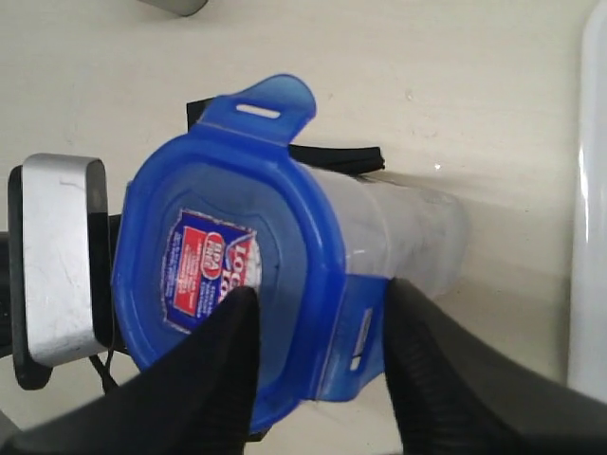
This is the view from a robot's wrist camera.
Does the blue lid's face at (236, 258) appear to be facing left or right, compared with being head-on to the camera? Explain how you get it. Normal (right, down, forward): x=-0.59, y=0.03, z=-0.81
Result: Left.
